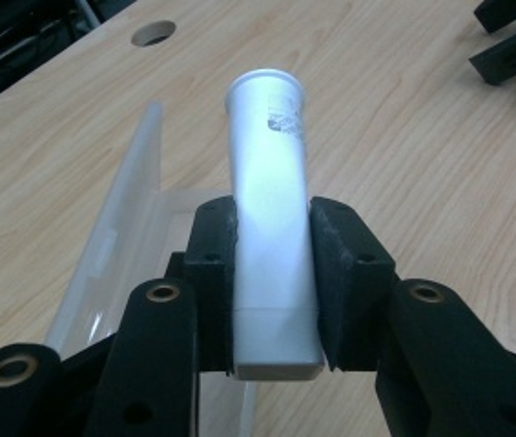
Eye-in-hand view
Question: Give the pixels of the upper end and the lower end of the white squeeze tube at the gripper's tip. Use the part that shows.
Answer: (265, 69) and (277, 379)

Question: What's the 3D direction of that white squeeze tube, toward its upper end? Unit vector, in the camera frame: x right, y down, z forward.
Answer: x=-0.02, y=-0.89, z=0.46

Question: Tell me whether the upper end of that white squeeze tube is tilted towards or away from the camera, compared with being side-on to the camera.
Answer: Away from the camera.

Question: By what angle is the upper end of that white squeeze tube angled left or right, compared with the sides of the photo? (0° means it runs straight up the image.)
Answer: Left by 2 deg.

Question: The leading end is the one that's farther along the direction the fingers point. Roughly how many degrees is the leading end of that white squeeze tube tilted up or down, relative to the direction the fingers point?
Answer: Up by 44 deg.

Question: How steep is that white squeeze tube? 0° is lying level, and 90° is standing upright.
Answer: 9 deg.

